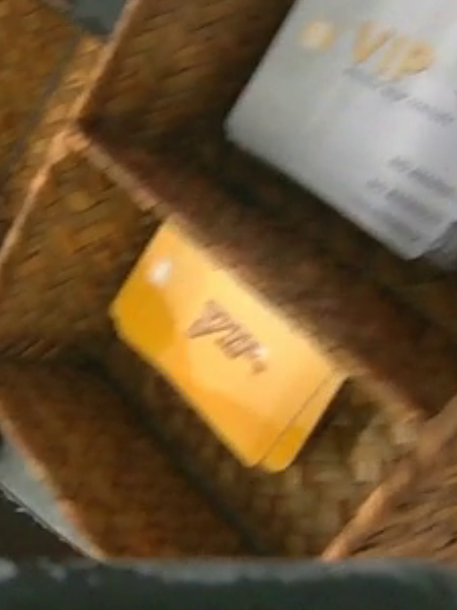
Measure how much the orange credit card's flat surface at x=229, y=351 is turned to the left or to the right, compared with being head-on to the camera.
to the left by 37°
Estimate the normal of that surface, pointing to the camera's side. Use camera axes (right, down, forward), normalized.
[-0.61, -0.07, -0.79]
